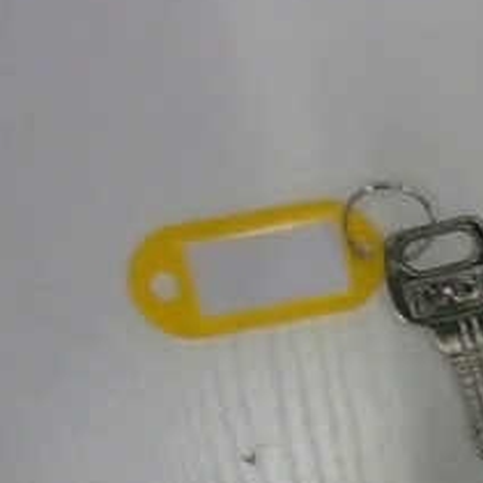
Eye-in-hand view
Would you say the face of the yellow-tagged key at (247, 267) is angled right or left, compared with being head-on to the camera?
Left.

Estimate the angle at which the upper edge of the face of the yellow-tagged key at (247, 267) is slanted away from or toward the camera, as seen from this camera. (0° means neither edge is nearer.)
6° away.

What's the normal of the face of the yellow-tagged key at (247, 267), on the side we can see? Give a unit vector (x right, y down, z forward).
(-0.24, -0.13, -0.96)

